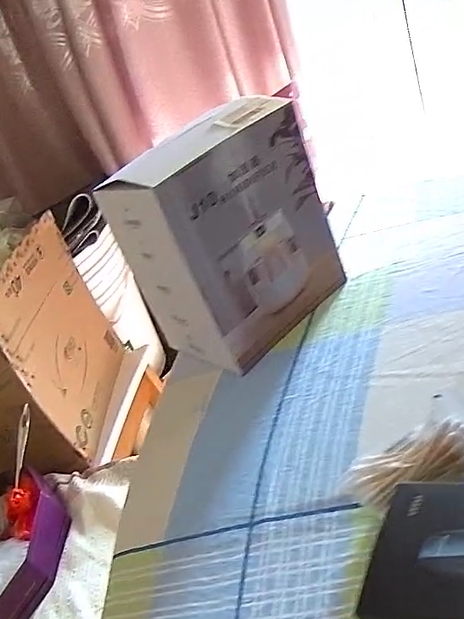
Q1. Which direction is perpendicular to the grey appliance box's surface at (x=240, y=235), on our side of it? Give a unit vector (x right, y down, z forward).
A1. x=0.54, y=0.17, z=-0.83

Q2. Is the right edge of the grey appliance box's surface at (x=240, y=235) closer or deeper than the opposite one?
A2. deeper

